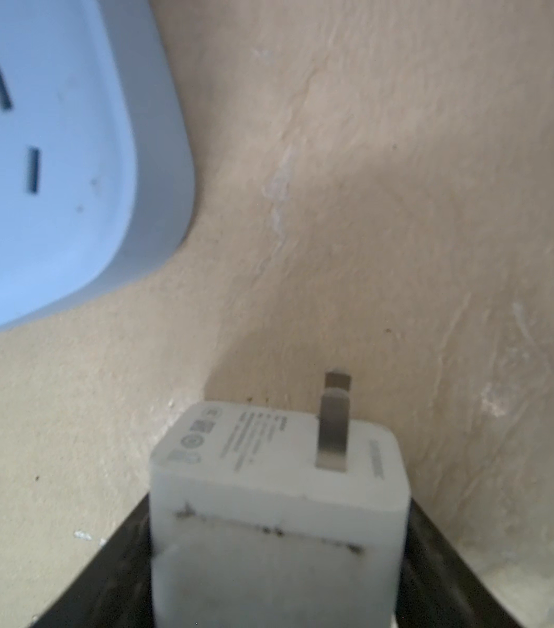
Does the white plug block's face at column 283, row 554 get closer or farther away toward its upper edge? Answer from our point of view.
Closer.
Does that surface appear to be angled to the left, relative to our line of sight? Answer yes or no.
Yes.
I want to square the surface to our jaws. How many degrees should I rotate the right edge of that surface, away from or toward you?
Turn it 9° away from me.
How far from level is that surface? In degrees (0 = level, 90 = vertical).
2°.
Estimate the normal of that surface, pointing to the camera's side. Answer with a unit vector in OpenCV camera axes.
x=-0.15, y=0.18, z=-0.97
